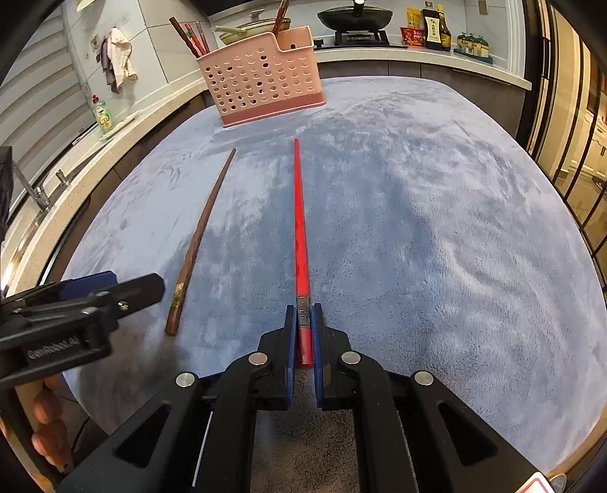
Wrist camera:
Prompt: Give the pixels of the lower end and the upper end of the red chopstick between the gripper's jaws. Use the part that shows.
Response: <306, 368> and <295, 138>

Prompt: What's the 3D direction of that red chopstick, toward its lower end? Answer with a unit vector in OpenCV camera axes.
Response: [0.04, 0.76, -0.65]

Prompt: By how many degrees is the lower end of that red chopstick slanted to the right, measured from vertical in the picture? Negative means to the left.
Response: 3

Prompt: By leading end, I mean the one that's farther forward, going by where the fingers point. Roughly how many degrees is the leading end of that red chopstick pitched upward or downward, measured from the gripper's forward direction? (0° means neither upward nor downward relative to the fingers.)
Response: up by 36 degrees

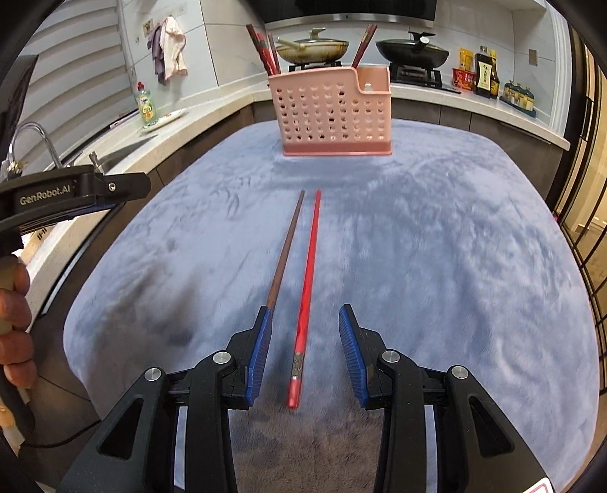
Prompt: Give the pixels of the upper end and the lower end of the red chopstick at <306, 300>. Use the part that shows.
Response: <319, 190> and <292, 409>

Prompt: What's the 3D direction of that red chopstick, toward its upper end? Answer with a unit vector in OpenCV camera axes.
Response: [0.11, -0.71, 0.70]

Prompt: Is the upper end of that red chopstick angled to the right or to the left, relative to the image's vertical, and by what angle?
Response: right by 7 degrees

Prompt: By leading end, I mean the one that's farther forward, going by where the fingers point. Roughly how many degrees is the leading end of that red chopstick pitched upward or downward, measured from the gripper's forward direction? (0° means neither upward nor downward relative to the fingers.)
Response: up by 33 degrees

